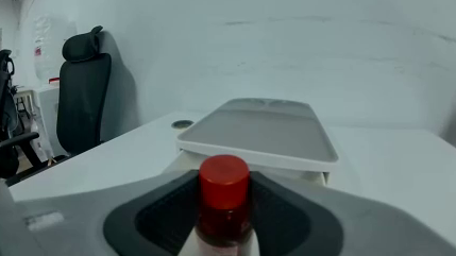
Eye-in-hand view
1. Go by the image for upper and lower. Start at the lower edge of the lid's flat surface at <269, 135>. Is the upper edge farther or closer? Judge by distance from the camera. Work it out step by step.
Normal (right, down, forward): (0.01, -0.91, -0.42)
Result: Farther
